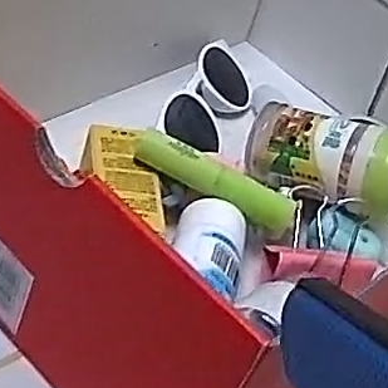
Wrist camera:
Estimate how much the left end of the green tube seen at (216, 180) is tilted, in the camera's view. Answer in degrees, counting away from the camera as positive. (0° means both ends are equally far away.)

-6

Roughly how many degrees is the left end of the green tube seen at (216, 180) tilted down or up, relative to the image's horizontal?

28 degrees up.

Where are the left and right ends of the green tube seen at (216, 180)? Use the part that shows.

(137, 138) and (294, 222)

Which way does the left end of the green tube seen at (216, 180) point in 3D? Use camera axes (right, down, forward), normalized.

[-0.88, -0.47, -0.09]

